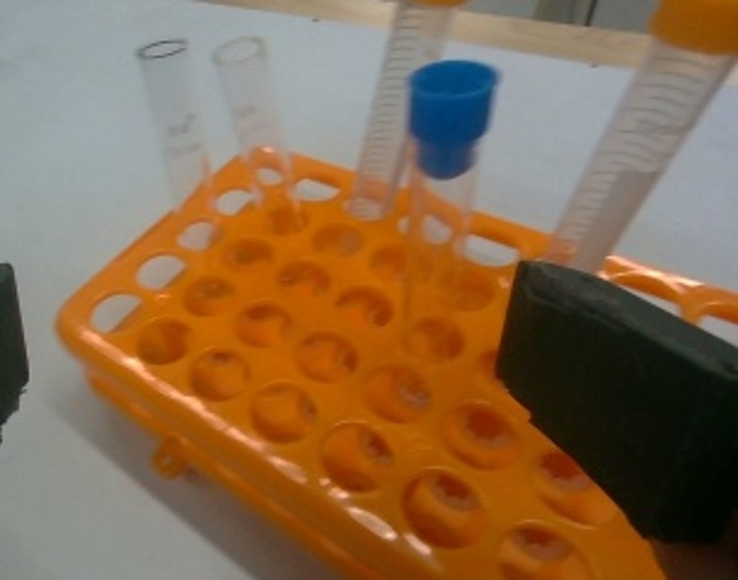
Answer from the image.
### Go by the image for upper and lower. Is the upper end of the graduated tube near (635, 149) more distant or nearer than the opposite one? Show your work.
Ends: upper (725, 0); lower (568, 267)
Axis, lower to upper (right, down, forward): x=0.12, y=-0.67, z=-0.73
Result: Nearer

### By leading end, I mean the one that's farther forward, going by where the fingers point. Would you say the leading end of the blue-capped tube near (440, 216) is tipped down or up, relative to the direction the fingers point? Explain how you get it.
Ends: lower (428, 360); upper (453, 60)
Axis, upper to lower (right, down, forward): x=0.05, y=0.58, z=0.82
Fingers: x=-0.26, y=-0.31, z=0.92
Result: Down

